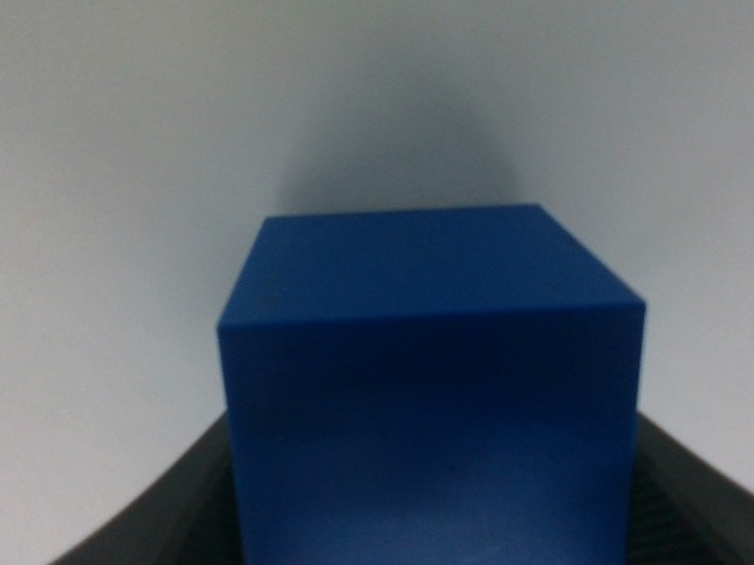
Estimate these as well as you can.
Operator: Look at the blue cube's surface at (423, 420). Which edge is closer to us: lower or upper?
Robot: the upper edge
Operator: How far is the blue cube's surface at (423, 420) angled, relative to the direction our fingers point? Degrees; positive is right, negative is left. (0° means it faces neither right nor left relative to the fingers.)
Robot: 2
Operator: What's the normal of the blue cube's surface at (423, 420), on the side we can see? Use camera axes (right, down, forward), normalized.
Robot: x=0.02, y=0.24, z=-0.97
